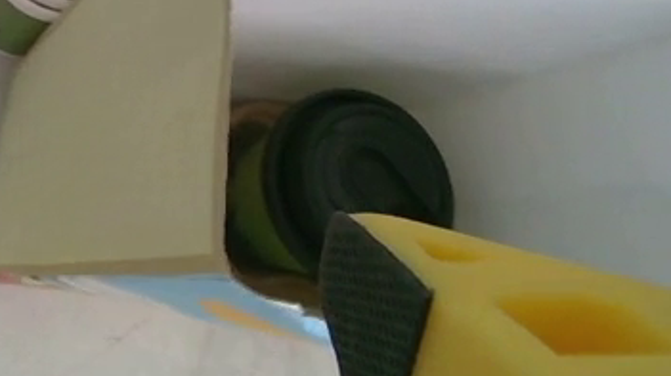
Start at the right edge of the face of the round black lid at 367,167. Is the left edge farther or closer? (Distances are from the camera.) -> Closer
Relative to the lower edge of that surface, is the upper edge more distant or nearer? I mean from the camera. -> More distant
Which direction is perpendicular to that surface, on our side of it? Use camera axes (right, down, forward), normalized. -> x=0.52, y=-0.13, z=-0.85
